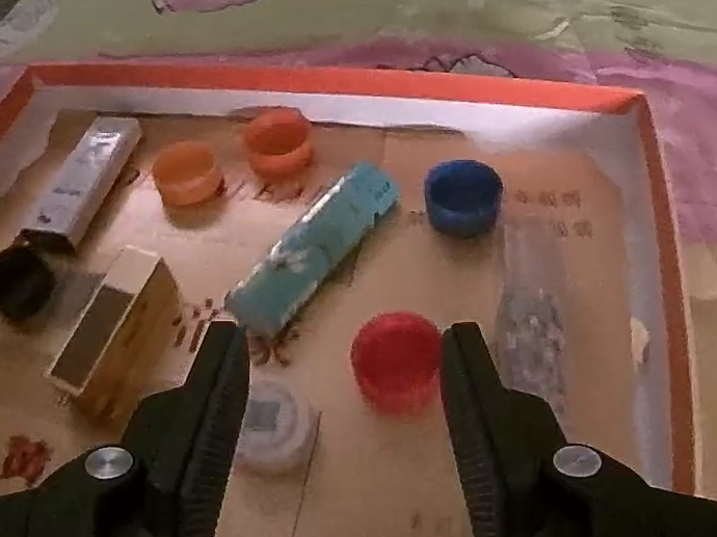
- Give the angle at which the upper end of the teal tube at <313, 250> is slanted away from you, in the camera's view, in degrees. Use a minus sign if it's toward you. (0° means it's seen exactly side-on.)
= 29
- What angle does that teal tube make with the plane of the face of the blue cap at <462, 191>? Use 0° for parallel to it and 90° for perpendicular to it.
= 4°
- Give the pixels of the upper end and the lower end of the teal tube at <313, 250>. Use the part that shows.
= <382, 169> and <245, 330>
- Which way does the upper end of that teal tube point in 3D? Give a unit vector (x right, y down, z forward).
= x=0.54, y=-0.69, z=0.48
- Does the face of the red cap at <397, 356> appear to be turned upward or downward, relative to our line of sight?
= up
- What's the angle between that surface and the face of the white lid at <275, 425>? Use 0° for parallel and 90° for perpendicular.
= 5°
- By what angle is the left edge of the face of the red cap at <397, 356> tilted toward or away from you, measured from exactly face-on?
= away by 3°
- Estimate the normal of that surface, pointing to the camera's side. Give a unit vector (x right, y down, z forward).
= x=-0.11, y=-0.42, z=-0.90
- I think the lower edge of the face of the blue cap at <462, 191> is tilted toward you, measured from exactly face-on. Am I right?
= yes
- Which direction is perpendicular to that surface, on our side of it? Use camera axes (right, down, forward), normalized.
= x=-0.10, y=-0.56, z=-0.82
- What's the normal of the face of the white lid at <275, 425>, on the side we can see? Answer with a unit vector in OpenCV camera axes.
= x=-0.05, y=-0.47, z=-0.88
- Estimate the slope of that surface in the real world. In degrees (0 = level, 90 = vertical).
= 7°
